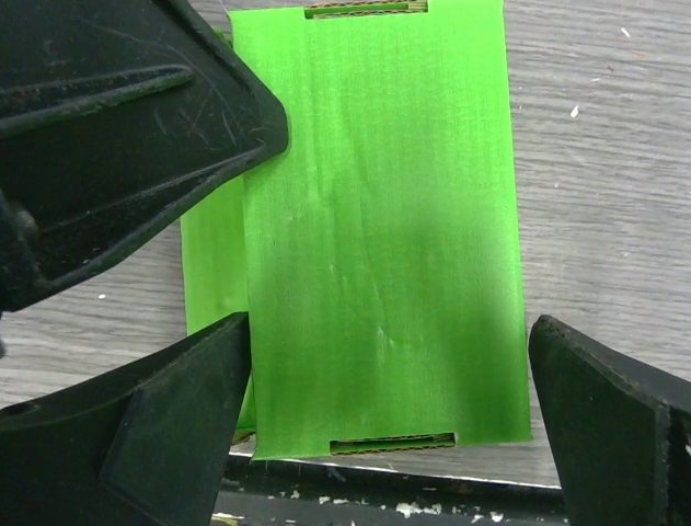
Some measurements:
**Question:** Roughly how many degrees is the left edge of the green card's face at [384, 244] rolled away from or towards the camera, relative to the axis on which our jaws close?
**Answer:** 1° towards

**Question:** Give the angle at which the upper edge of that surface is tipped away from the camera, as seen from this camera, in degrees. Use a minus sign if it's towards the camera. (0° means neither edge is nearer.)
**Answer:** 4

